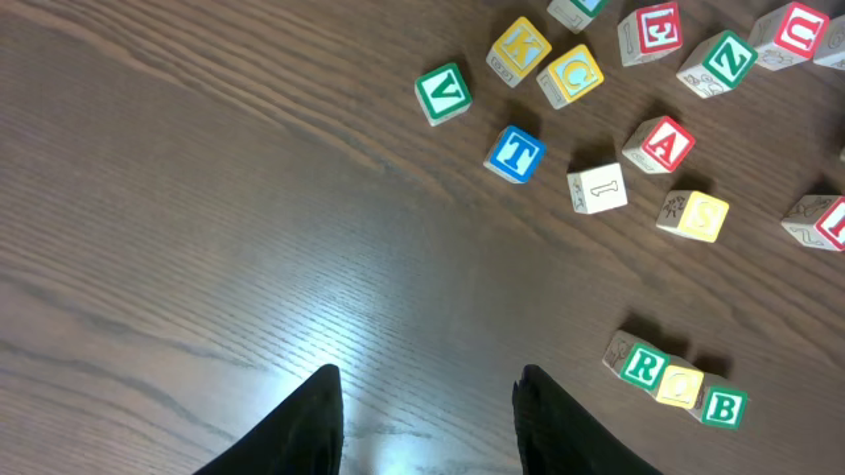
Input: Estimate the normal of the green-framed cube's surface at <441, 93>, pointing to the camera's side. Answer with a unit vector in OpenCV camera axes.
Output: (-0.01, 0.10, -0.99)
